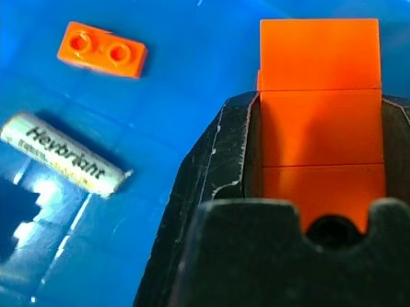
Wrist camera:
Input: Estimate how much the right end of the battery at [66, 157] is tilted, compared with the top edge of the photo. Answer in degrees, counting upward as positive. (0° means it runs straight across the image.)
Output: -31
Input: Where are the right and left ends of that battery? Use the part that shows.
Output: [118, 189] and [7, 121]
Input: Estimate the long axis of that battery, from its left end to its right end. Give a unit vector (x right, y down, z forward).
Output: [0.83, 0.55, 0.09]
